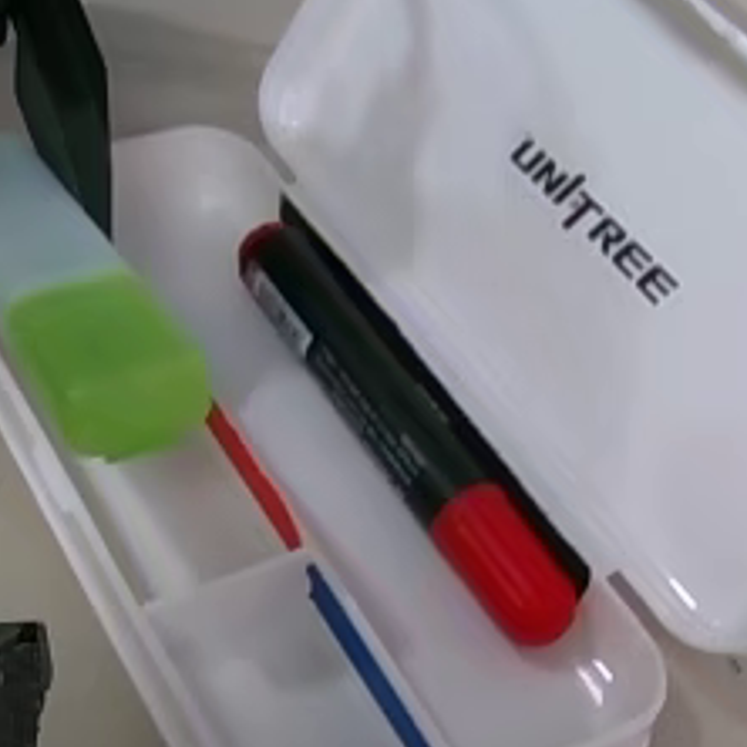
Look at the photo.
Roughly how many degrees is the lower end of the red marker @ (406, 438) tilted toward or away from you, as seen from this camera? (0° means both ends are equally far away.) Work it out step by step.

Ends: lower (558, 638); upper (251, 234)
Axis, upper to lower (right, down, forward): [0.51, 0.66, -0.55]
Result: 32 degrees toward

